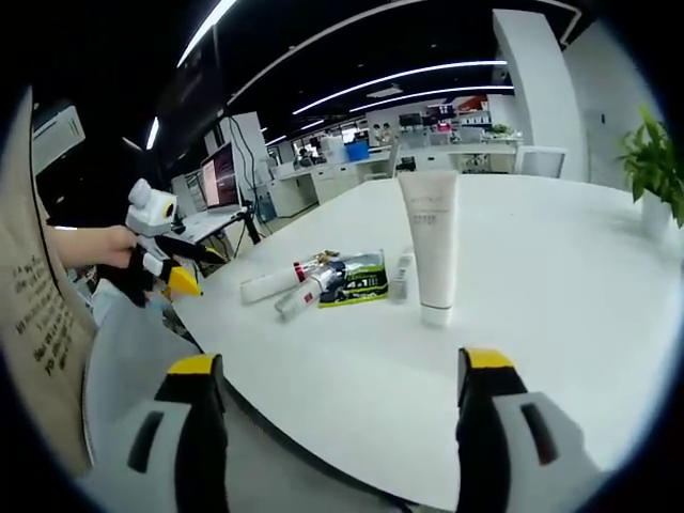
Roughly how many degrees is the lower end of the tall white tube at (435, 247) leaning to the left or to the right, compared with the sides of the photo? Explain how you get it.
Ends: lower (437, 325); upper (426, 170)
Result: 4° right
